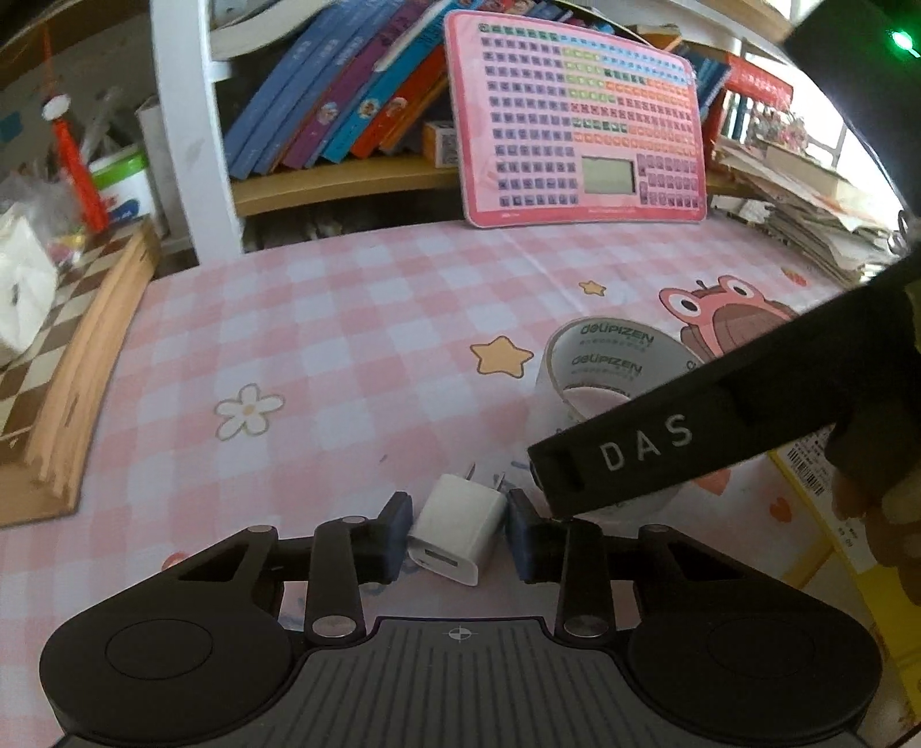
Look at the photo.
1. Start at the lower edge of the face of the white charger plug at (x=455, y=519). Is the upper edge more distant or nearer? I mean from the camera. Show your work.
Normal (right, down, forward): x=-0.02, y=-0.73, z=-0.68
Result: more distant
